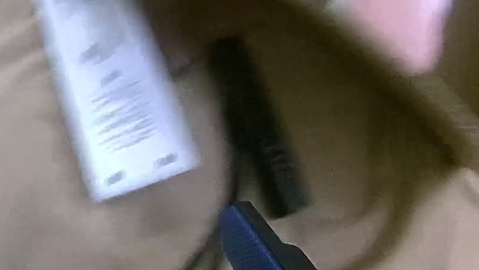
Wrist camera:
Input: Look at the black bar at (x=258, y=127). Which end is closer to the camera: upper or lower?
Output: Lower
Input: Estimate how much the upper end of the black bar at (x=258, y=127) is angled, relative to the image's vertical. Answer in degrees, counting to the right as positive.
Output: -23
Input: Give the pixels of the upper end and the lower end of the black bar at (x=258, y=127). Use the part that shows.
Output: (x=218, y=41) and (x=291, y=214)
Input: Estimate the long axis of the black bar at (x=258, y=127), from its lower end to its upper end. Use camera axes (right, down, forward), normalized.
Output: [-0.39, -0.91, 0.15]
